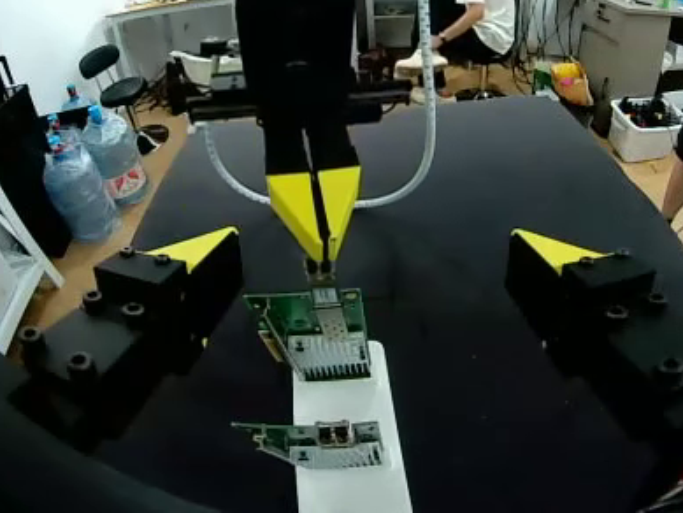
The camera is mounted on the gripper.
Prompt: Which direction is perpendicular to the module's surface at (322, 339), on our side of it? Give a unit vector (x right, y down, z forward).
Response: x=0.03, y=0.73, z=-0.68

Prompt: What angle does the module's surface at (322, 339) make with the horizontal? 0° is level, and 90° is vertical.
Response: 86 deg

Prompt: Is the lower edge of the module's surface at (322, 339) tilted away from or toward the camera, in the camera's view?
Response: away from the camera

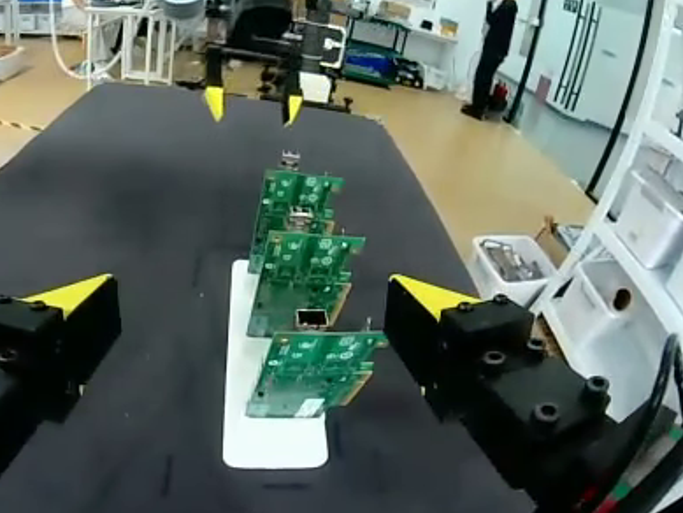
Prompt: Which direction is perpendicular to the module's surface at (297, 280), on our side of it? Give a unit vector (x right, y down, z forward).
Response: x=0.18, y=0.68, z=-0.71

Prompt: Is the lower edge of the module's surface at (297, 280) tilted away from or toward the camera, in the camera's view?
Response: away from the camera

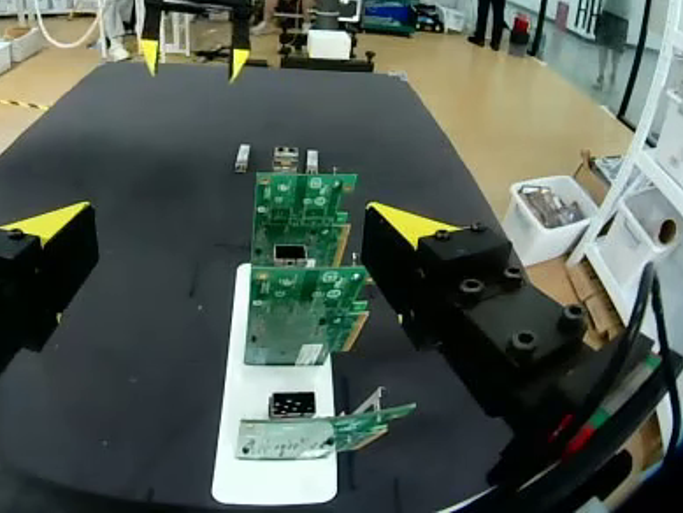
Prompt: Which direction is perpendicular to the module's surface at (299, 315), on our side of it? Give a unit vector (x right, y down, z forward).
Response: x=0.16, y=0.75, z=-0.64

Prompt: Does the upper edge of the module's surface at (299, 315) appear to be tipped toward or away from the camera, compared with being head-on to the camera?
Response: toward the camera

